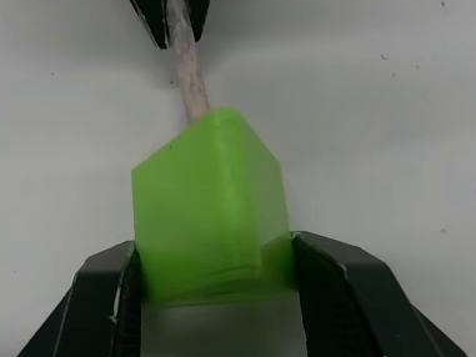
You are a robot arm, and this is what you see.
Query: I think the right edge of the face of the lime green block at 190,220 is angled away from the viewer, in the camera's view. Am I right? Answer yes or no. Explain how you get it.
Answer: Normal (right, down, forward): [-0.66, -0.21, -0.72]
Result: No
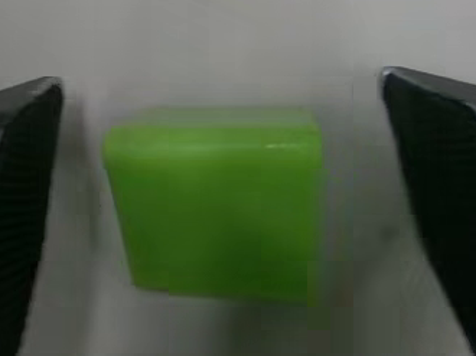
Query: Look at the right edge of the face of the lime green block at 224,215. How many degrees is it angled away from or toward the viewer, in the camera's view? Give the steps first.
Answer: Normal (right, down, forward): [-0.09, 0.52, -0.85]
Result: Toward by 8°
